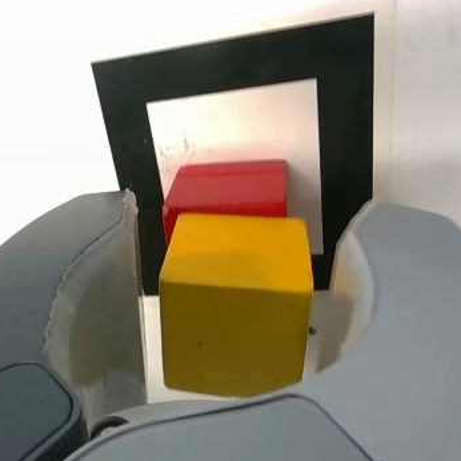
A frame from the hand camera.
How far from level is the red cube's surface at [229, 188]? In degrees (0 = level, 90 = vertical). 89 degrees
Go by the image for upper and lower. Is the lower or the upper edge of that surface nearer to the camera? lower
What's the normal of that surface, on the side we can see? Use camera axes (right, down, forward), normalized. [-0.06, -0.88, -0.47]
